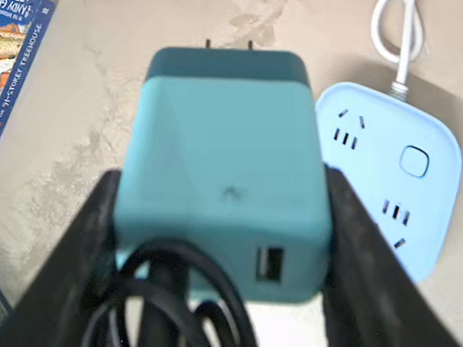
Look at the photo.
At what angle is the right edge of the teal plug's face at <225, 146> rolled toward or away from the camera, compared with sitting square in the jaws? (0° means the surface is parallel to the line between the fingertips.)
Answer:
0°.
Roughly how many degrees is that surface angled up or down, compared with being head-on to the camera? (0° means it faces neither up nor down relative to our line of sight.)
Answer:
36° up.
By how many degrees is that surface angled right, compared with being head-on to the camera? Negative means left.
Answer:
0
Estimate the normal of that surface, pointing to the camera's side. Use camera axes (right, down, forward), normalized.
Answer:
(0.01, -0.55, -0.83)
